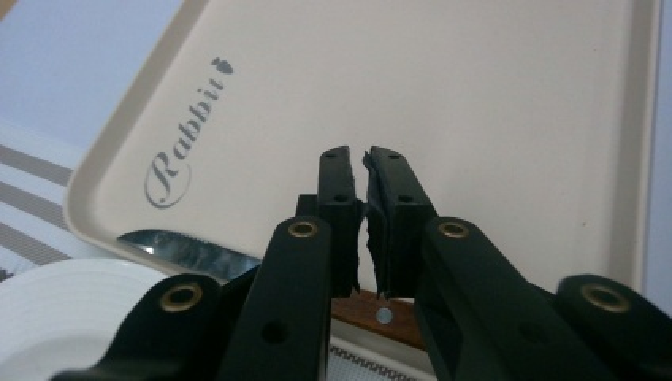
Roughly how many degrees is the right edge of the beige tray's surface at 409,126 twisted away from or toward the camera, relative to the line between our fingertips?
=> 13 degrees toward the camera
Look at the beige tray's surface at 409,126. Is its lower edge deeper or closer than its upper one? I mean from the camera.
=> Closer
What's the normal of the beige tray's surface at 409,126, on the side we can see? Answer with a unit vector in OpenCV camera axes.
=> (-0.23, -0.39, -0.89)
